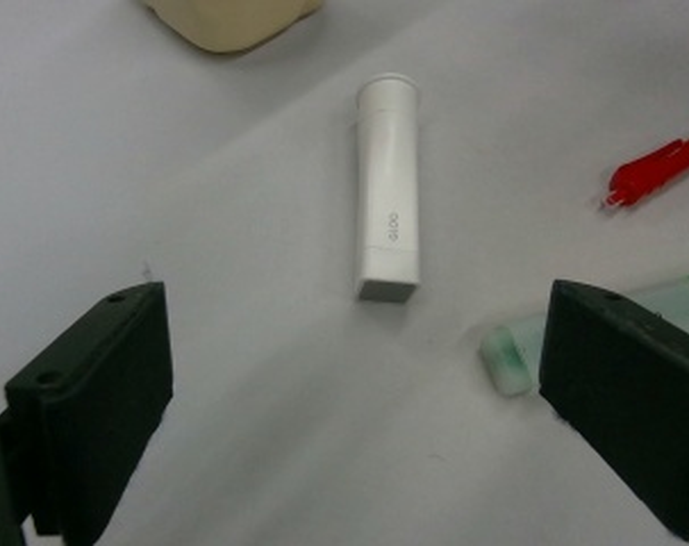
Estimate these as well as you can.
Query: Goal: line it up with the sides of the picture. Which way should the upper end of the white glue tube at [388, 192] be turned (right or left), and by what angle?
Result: turn it 1° right
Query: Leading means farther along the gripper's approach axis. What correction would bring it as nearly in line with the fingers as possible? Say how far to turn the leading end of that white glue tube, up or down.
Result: turn it 46° down
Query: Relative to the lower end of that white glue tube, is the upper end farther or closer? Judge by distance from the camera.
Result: farther
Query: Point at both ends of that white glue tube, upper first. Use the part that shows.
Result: [385, 75] and [390, 301]
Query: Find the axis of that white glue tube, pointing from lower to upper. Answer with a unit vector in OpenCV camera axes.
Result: x=0.02, y=-0.90, z=0.44
